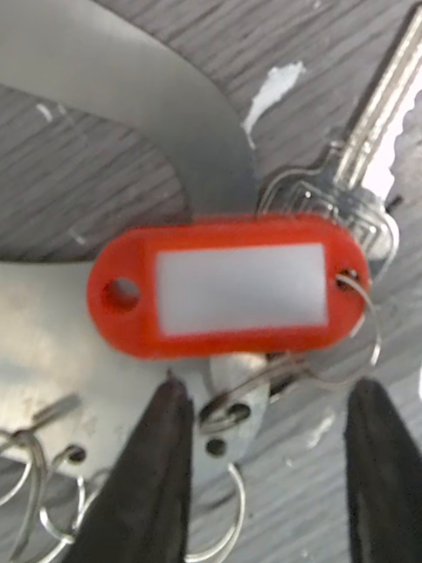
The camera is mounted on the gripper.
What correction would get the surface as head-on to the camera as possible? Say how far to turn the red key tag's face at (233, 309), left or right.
turn it 1° right
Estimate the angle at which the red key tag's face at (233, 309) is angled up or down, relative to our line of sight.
24° down
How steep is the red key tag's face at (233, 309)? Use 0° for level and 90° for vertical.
9°
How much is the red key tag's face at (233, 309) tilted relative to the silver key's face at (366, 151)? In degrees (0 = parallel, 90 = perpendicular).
9°
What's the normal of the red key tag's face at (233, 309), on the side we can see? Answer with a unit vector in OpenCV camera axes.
(-0.06, 0.37, -0.93)
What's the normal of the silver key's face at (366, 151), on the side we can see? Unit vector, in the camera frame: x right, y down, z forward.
(-0.07, 0.52, -0.85)
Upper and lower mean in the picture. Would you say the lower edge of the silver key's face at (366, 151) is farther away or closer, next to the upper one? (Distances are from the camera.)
farther away
